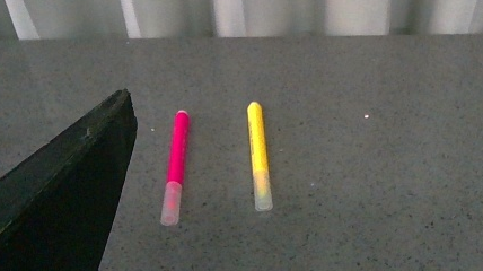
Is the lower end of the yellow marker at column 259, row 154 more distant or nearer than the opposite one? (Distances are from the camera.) nearer
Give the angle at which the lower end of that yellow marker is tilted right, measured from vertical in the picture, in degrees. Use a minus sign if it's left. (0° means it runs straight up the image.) 5
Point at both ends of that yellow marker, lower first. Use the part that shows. column 263, row 210 and column 254, row 102
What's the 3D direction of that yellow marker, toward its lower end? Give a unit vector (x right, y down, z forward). x=0.04, y=0.72, z=-0.69
